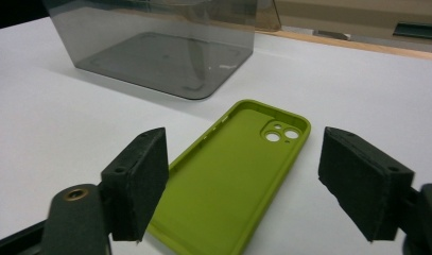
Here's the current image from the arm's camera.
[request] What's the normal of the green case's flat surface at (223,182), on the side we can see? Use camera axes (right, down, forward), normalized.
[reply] [-0.04, -0.75, -0.65]
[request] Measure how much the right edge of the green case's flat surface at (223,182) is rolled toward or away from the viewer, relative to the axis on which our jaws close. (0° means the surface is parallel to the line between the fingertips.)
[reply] 1 degree toward.
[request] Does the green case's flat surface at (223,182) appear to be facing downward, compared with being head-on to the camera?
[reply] Nope.
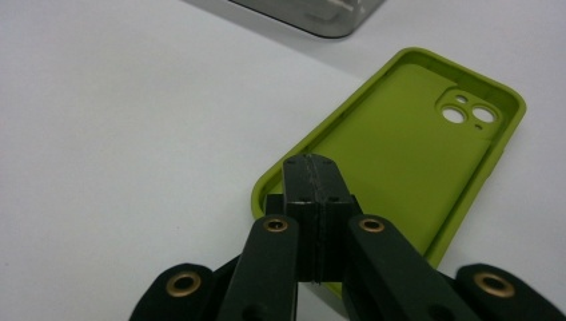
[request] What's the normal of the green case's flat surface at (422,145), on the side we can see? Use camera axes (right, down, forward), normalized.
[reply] [0.02, -0.55, -0.83]
